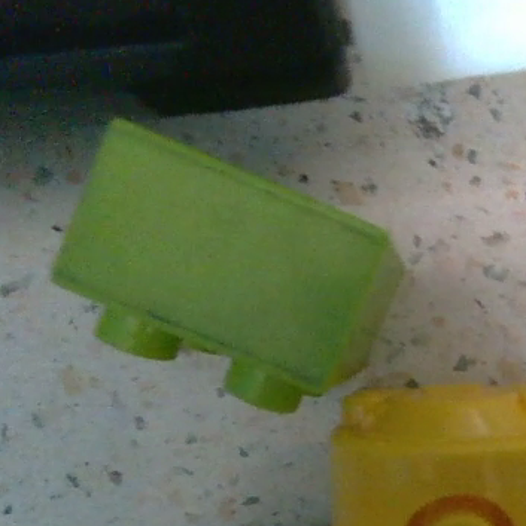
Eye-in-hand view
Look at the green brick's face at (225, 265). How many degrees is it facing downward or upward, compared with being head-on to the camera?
Upward by 5 degrees
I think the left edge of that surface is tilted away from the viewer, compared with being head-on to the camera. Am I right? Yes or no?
Yes
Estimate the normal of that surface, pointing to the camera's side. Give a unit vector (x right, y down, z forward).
x=-0.29, y=-0.09, z=-0.95
